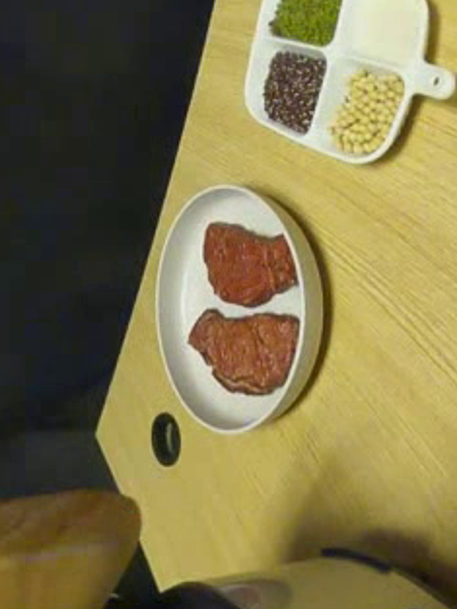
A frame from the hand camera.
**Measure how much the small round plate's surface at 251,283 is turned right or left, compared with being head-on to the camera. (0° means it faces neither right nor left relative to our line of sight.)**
53 deg left.

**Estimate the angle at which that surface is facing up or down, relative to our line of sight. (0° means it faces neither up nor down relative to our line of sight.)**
6 deg up.

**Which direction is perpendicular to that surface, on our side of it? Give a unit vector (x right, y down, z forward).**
[-0.82, -0.04, -0.57]

